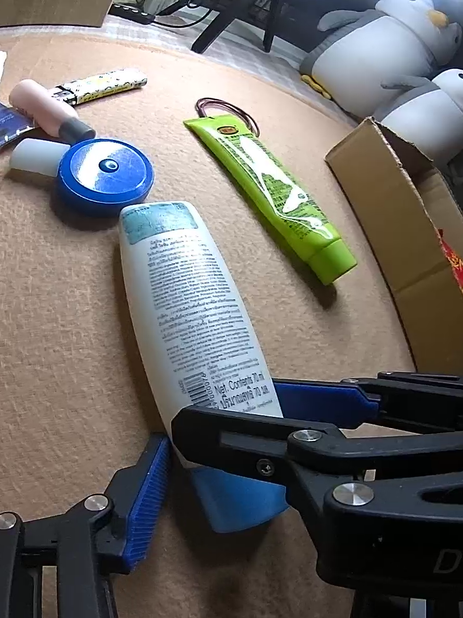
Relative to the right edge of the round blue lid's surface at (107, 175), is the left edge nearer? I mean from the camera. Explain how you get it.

Normal (right, down, forward): (0.50, -0.34, -0.80)
Result: Yes.

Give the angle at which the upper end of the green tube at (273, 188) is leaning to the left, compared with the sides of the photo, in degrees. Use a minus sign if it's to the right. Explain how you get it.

Ends: upper (200, 107); lower (339, 277)
Result: 39

